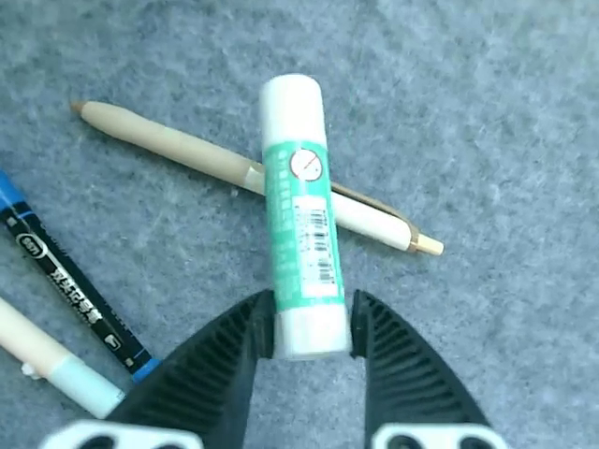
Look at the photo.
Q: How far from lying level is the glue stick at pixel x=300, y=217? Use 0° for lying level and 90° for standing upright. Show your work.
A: Ends: upper x=286, y=74; lower x=314, y=358
Axis, lower to upper (right, down, forward): x=-0.10, y=-0.98, z=0.15
Up: x=0.01, y=0.08, z=-1.00
Result: 14°
